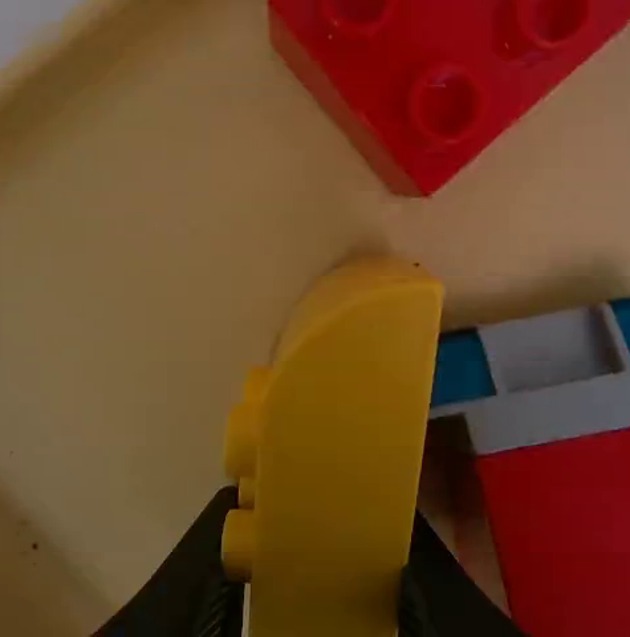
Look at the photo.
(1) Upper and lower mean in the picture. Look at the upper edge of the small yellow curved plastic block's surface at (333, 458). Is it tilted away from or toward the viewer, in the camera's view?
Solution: Toward the viewer.
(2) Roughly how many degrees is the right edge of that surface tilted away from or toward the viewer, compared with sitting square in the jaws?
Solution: Toward the viewer by 2 deg.
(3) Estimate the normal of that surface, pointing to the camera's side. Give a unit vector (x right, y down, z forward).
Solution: [-0.01, 0.11, -0.99]
